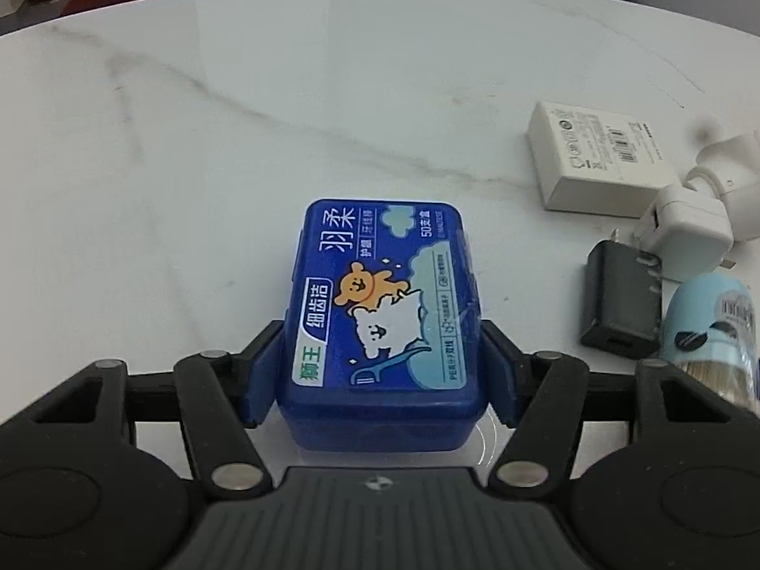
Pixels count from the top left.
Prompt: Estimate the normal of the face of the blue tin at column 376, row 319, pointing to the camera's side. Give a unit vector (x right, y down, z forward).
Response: [0.04, -0.64, -0.77]

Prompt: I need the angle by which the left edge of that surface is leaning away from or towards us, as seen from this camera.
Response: 2° towards us.

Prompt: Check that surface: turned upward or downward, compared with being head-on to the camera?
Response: Upward.

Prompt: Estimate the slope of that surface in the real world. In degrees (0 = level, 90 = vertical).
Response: 11°.

